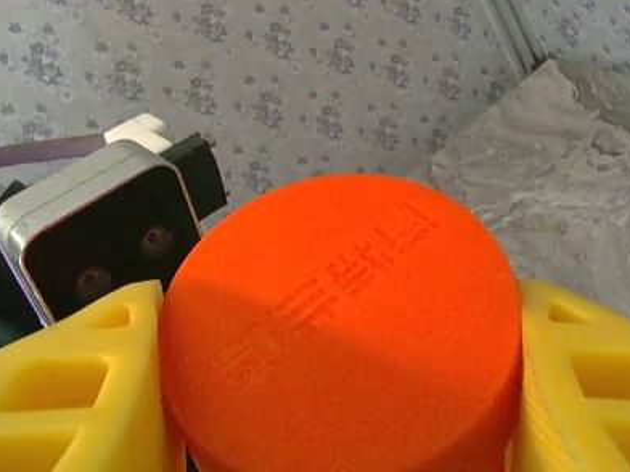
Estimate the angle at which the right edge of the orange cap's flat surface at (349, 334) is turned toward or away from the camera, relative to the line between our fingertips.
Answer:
Toward by 3 deg.
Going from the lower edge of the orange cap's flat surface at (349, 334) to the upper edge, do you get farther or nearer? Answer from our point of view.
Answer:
Farther.
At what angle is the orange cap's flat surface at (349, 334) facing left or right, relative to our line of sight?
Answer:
Left by 3 deg.
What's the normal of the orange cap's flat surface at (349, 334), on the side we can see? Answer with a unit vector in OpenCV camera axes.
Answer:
x=-0.09, y=-0.61, z=-0.79
